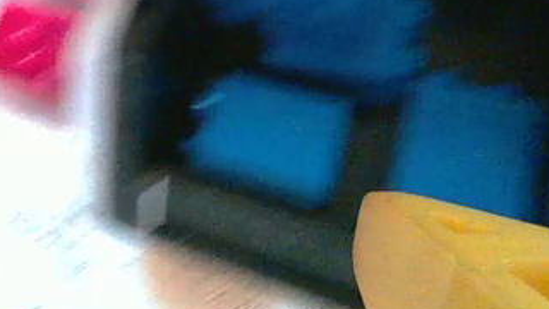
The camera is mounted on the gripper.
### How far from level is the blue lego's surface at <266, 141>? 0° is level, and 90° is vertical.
3°.

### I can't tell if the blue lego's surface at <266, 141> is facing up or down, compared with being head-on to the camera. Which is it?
Up.

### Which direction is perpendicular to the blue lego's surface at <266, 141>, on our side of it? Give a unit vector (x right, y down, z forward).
[-0.01, -0.23, -0.97]

